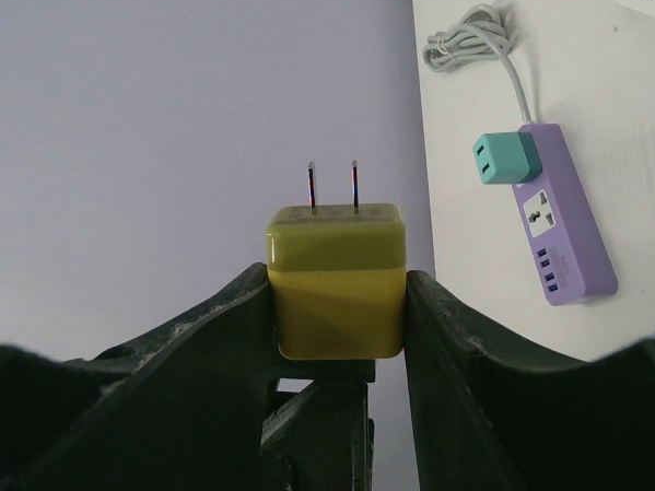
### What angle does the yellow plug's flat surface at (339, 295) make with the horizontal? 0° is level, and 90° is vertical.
74°

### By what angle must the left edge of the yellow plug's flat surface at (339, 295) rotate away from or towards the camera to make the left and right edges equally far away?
Turn it 4° towards the camera

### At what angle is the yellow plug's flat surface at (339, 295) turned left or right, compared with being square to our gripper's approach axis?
3° left

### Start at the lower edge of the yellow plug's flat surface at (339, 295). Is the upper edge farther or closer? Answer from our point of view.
Closer

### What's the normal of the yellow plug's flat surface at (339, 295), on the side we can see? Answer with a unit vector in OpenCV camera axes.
x=-0.09, y=0.38, z=-0.92

